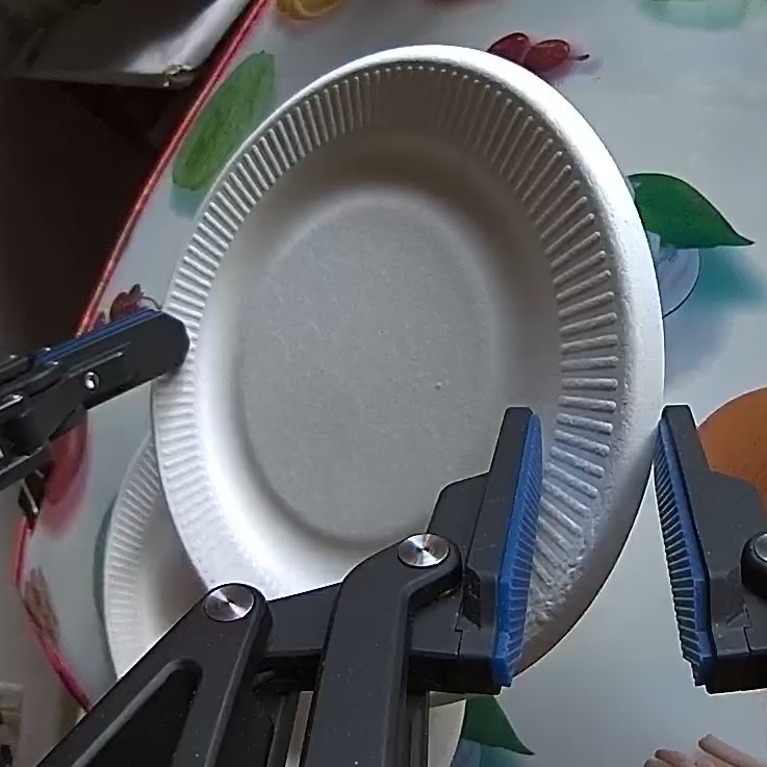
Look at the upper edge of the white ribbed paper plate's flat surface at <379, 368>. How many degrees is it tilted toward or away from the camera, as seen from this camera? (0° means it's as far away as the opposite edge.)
10° away

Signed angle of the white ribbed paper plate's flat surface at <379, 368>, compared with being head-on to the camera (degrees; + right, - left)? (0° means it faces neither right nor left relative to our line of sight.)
-40

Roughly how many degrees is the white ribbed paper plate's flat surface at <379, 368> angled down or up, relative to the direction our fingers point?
32° up

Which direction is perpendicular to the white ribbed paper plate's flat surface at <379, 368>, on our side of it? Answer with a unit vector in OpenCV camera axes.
(-0.64, -0.11, -0.76)

